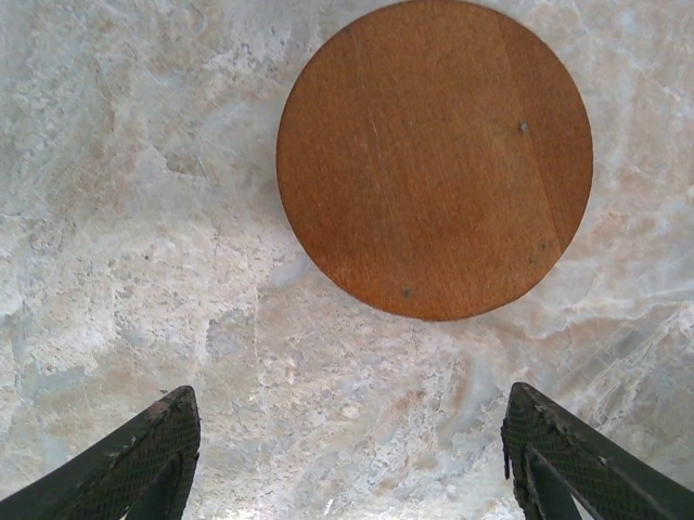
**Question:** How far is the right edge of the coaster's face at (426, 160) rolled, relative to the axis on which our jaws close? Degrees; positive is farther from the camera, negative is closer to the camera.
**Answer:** 1

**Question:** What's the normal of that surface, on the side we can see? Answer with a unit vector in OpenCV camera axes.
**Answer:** [0.01, 0.03, -1.00]

